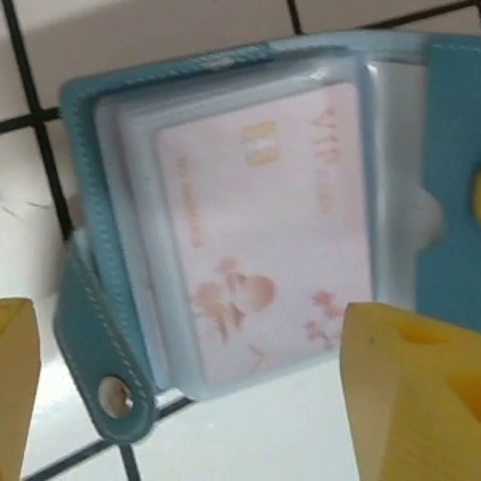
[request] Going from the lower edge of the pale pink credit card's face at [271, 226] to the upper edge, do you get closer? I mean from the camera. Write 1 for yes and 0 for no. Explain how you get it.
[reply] Normal (right, down, forward): [0.31, 0.49, -0.82]
Result: 1
